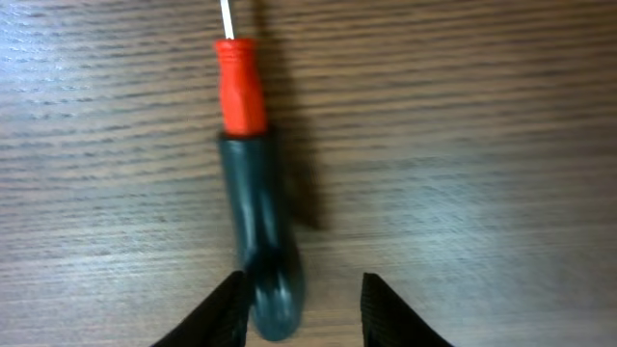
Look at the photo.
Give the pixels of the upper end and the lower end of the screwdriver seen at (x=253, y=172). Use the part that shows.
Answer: (x=222, y=0) and (x=284, y=339)
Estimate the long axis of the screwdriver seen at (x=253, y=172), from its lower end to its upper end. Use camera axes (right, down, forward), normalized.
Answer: x=-0.12, y=-0.95, z=-0.29
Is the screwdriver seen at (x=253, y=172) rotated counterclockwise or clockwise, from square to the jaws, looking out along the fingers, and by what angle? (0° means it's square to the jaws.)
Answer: counterclockwise by 8°
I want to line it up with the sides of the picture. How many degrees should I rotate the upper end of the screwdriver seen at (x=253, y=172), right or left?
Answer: turn it right by 10°
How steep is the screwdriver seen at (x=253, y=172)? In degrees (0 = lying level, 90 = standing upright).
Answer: 6°
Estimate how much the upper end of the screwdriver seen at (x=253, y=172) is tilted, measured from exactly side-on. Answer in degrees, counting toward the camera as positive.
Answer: 20
